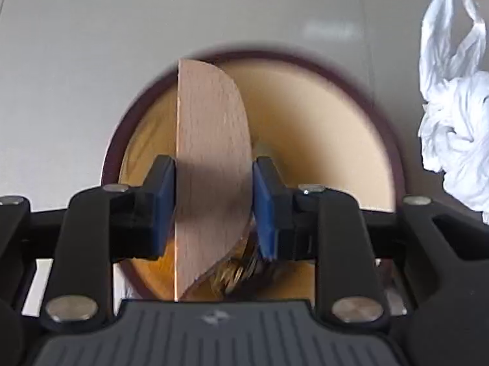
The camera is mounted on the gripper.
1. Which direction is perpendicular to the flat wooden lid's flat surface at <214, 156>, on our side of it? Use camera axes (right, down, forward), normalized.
(0.20, -0.30, -0.93)
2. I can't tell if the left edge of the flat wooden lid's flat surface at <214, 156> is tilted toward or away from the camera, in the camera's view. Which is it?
toward
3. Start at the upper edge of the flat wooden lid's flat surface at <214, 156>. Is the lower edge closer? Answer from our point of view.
yep
